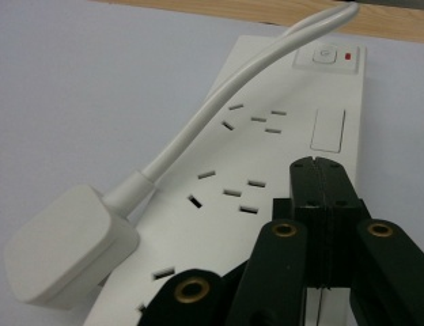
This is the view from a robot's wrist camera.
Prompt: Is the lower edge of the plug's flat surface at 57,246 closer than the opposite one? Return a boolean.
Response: True

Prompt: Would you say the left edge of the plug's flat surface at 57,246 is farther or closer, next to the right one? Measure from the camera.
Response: Farther.

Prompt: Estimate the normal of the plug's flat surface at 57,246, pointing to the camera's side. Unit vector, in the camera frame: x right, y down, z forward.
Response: (-0.41, -0.58, -0.71)

